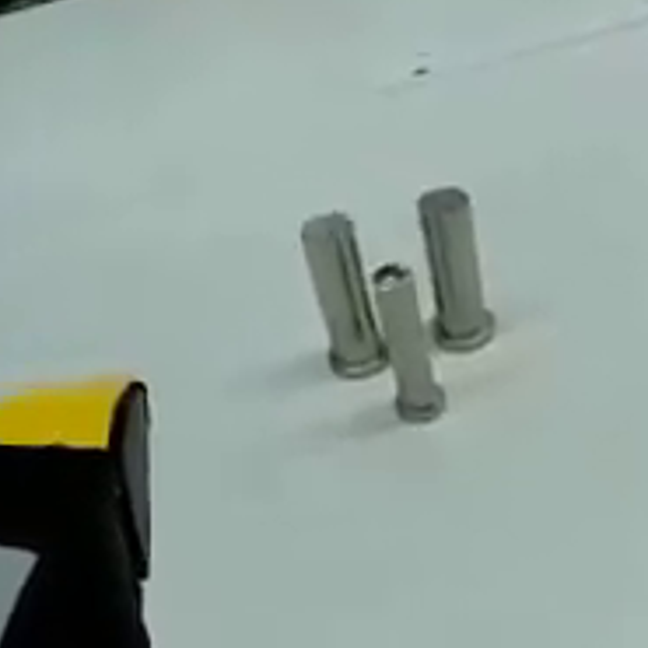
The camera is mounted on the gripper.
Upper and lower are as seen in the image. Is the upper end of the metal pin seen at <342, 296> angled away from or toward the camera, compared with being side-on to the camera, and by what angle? 37° toward
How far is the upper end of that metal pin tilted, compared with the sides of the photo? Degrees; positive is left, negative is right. 14
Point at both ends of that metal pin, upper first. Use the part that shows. <322, 214> and <363, 377>
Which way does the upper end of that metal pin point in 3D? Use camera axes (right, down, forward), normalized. (-0.20, -0.76, -0.61)
